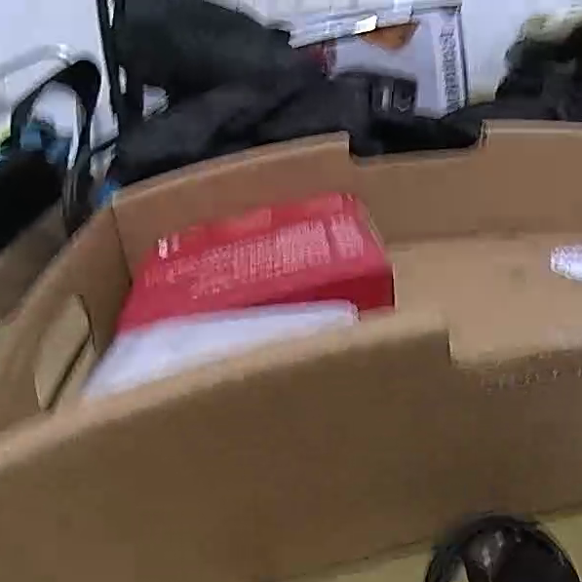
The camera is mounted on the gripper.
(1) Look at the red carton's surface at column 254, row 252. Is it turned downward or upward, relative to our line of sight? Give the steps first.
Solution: Normal (right, down, forward): x=-0.18, y=-0.88, z=-0.44
Result: Up.
